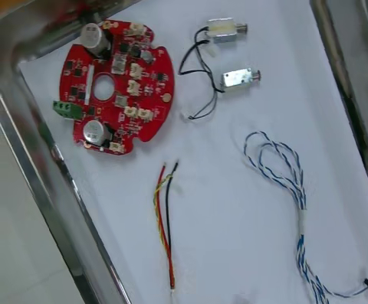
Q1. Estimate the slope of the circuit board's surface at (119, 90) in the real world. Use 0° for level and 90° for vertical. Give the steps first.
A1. Normal (right, down, forward): (-0.22, -0.14, -0.97)
Up: (-0.05, -0.11, -0.99)
Result: 10 deg

